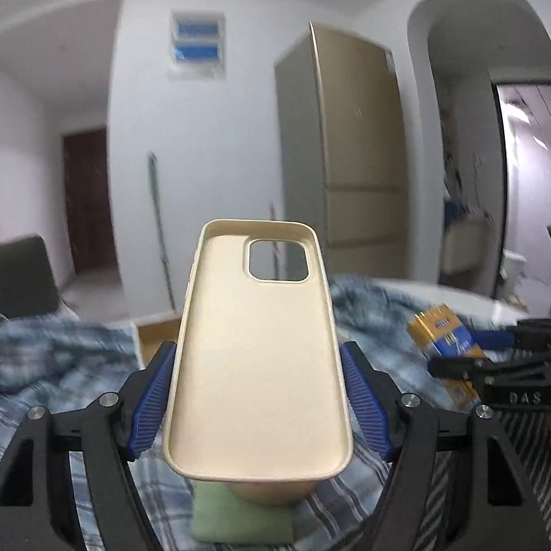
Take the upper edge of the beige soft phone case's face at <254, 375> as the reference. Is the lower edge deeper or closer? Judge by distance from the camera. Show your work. Normal (right, down, forward): (0.08, -0.68, -0.73)
Result: Closer.
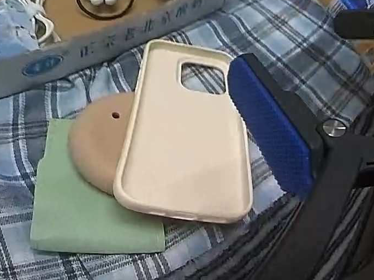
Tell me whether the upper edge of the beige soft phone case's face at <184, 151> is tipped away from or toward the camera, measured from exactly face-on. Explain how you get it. Normal (right, down, forward): (0.28, -0.64, -0.72)
Result: Away.
